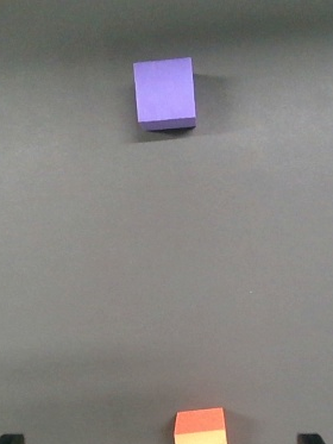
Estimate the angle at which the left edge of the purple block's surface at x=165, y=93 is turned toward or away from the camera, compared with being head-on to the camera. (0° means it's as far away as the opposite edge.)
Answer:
4 degrees away from the camera.
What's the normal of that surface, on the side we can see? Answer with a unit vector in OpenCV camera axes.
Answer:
(-0.07, 0.03, -1.00)
